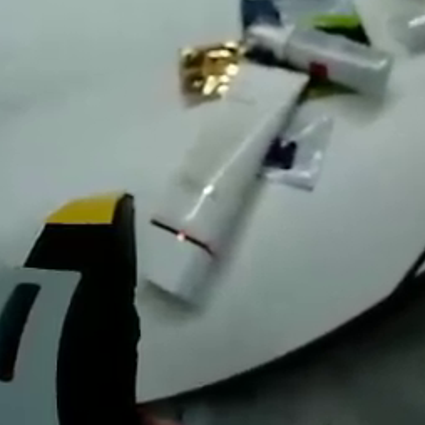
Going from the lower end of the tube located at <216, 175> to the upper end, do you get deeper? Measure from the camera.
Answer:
Yes
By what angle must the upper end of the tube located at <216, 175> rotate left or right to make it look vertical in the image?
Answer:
Turn it left by 28°
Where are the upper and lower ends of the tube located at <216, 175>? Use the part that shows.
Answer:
<279, 62> and <158, 287>
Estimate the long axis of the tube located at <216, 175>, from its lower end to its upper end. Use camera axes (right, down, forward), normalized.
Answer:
[0.43, -0.84, 0.33]
